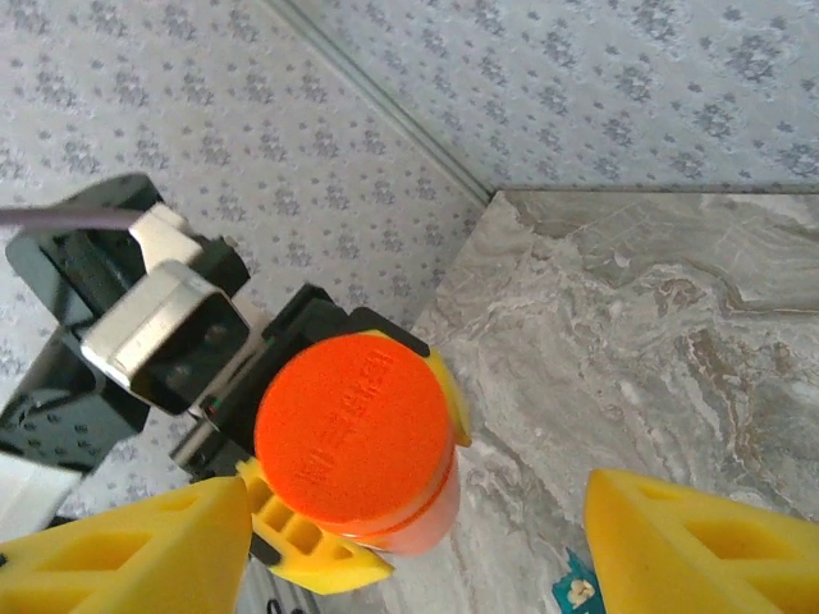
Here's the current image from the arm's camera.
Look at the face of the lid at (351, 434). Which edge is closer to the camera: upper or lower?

The lower edge

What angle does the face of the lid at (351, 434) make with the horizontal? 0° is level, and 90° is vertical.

44°

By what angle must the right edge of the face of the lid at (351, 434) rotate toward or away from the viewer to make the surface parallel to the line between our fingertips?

Turn it away from the viewer by 3°

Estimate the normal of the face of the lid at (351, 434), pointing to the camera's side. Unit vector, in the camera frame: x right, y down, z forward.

x=-0.07, y=-0.47, z=-0.88

